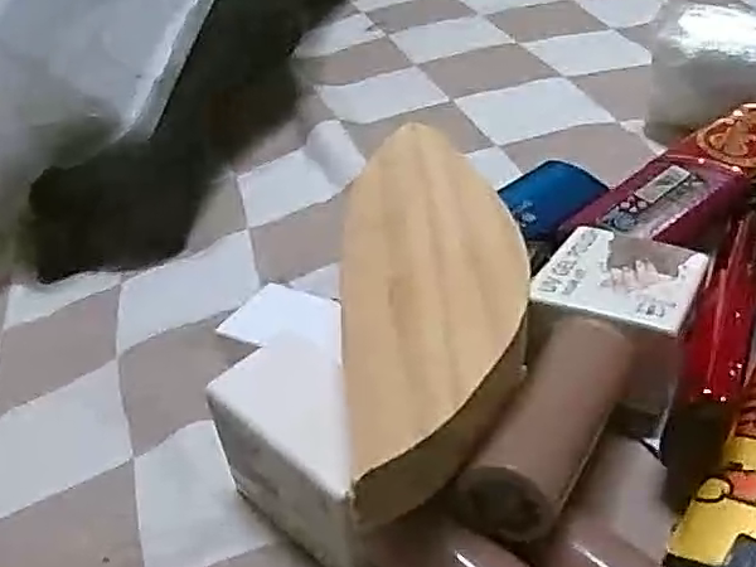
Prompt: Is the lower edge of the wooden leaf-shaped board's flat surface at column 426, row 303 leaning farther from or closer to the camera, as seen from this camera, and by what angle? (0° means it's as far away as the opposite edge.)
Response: 47 degrees closer

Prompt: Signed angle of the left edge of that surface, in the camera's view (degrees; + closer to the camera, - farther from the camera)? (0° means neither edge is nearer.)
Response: -3

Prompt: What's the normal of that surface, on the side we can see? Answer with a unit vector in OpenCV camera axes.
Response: [-0.09, -0.75, -0.65]

